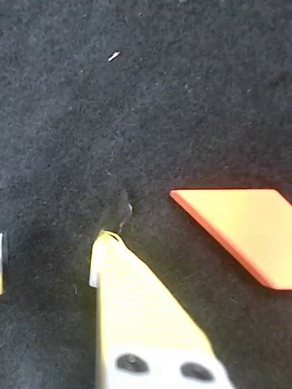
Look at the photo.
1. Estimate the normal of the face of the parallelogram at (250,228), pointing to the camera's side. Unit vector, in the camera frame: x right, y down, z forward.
x=0.27, y=-0.02, z=-0.96
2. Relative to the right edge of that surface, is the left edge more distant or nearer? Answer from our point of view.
nearer
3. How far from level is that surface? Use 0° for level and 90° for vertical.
4°
